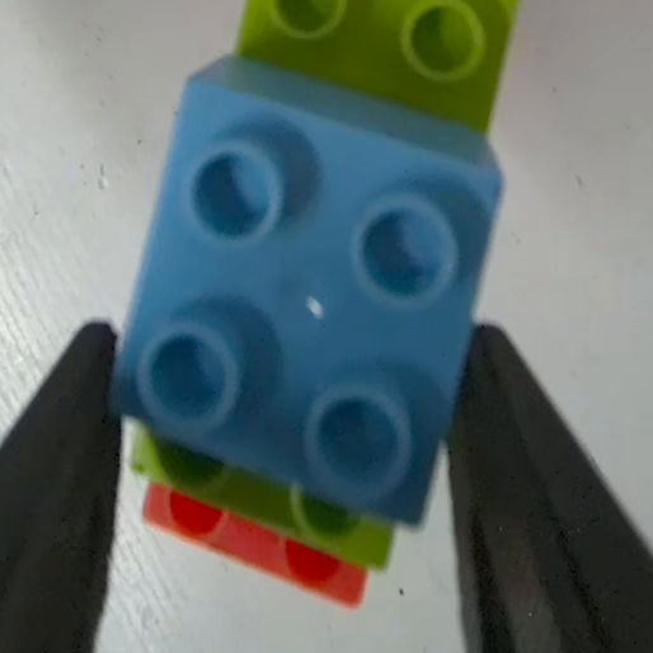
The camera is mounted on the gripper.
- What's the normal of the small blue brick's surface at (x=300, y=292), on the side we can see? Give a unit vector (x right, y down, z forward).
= (-0.01, 0.42, -0.91)
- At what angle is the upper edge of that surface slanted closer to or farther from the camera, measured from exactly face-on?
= 23 degrees closer.
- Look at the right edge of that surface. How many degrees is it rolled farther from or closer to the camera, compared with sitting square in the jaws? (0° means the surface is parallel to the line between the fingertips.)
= 3 degrees closer.
